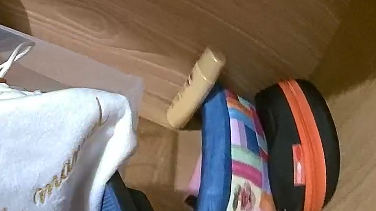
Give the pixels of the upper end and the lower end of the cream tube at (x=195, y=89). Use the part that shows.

(x=218, y=51) and (x=170, y=127)

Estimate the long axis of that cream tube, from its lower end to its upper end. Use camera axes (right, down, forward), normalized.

[0.49, -0.71, -0.51]

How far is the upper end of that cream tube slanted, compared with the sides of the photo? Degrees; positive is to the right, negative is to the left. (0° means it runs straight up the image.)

32

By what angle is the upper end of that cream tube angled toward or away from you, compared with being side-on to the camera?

toward me by 28°

